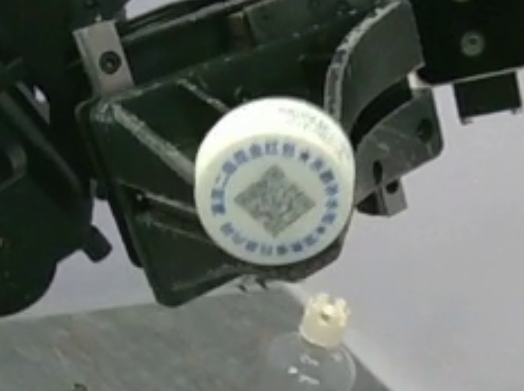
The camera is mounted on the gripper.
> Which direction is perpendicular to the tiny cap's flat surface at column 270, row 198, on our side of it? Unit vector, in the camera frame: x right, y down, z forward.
[-0.04, 0.51, -0.86]
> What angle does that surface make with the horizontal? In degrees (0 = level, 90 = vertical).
83°
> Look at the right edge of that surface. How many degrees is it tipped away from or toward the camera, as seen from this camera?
2° toward the camera
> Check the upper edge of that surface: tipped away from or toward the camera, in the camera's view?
Toward the camera
